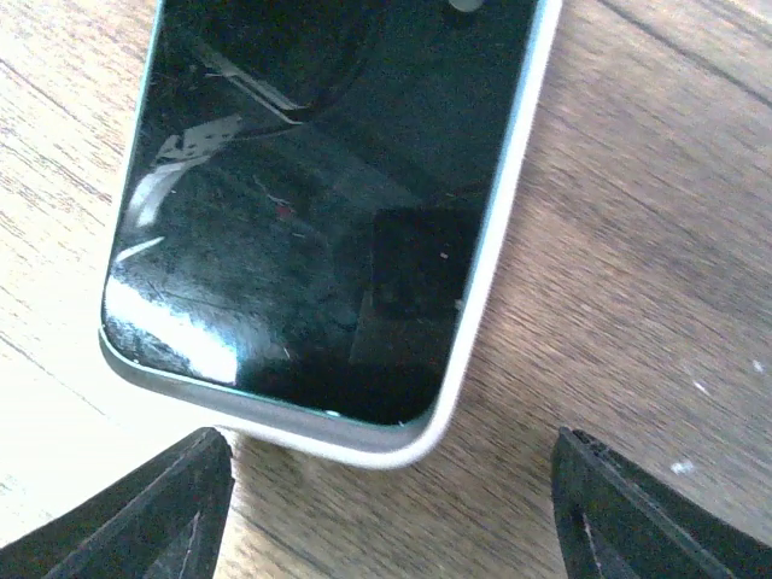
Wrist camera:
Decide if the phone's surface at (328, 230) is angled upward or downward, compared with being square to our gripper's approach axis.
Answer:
upward
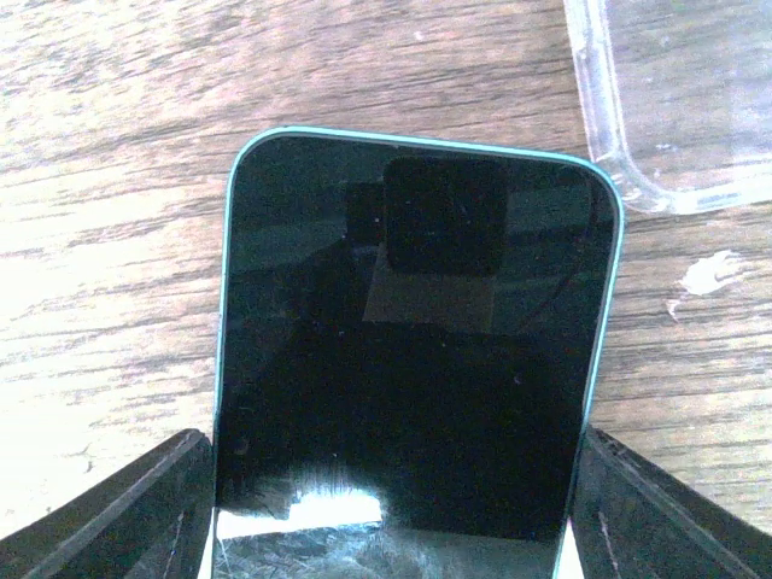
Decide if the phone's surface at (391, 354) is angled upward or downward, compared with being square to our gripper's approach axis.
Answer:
upward
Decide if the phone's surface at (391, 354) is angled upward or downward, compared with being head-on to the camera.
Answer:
downward
